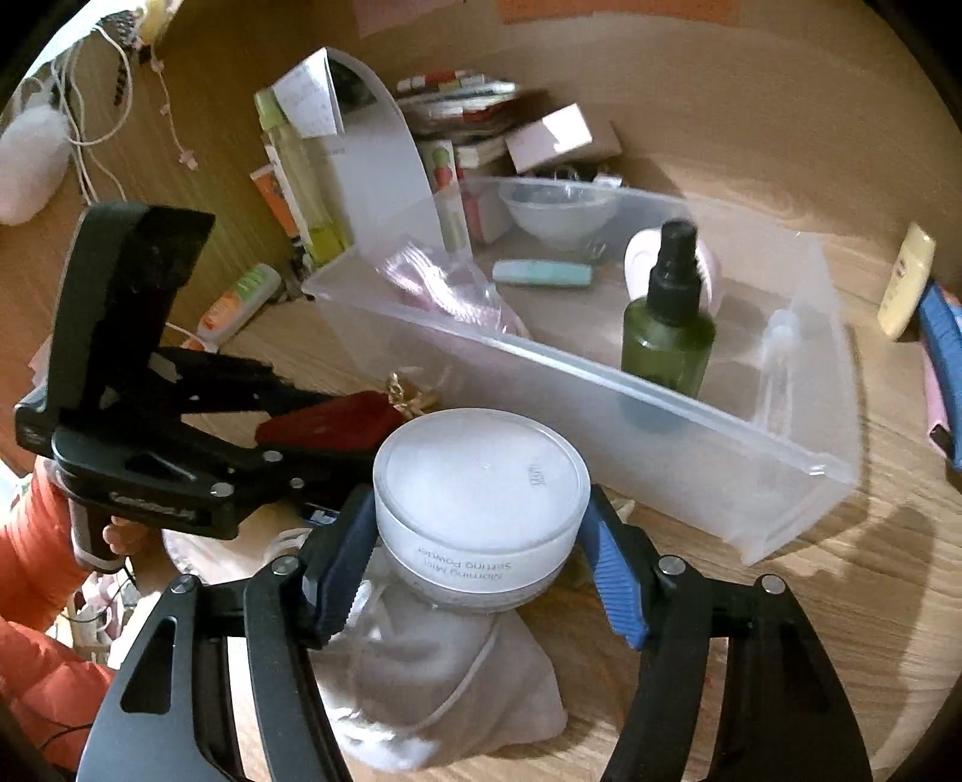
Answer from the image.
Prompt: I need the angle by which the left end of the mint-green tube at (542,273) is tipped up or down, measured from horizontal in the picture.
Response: 3 degrees up

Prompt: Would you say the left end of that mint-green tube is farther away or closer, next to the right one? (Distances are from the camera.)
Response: farther away

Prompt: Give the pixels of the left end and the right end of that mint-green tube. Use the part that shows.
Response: (492,271) and (592,277)

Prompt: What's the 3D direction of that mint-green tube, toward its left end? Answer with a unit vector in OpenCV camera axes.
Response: [-0.93, -0.13, 0.35]

